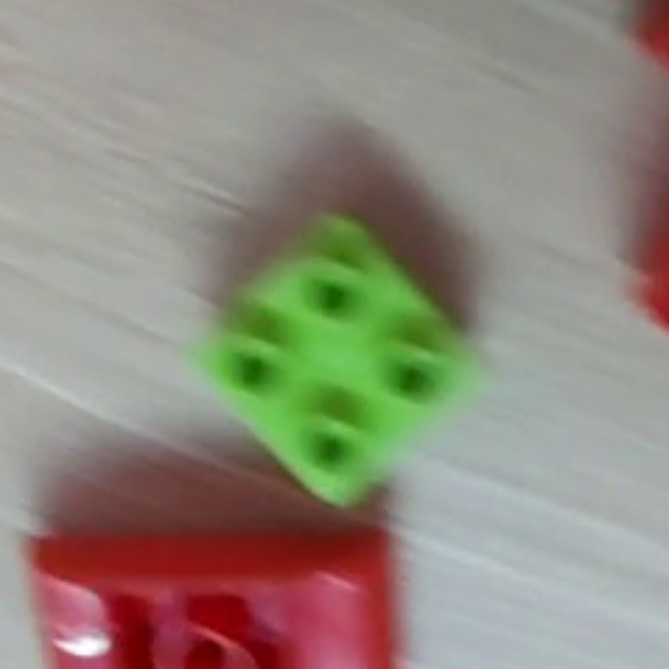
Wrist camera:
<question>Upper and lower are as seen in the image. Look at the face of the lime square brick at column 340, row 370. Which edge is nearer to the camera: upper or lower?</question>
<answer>The upper edge</answer>
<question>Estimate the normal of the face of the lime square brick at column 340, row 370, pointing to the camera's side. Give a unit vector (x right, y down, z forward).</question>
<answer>(-0.06, 0.26, -0.96)</answer>
